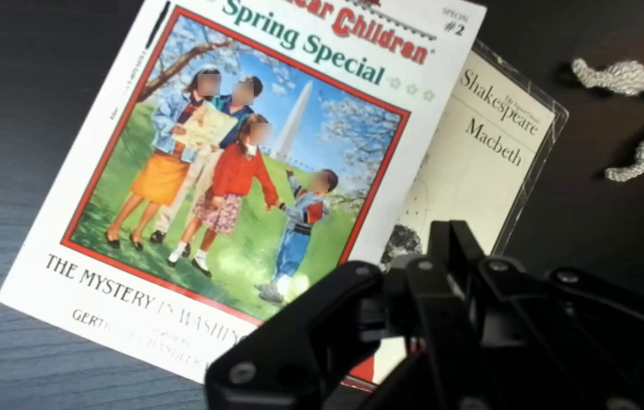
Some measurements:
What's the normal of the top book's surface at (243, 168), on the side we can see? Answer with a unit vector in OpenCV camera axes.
x=0.04, y=0.10, z=-0.99
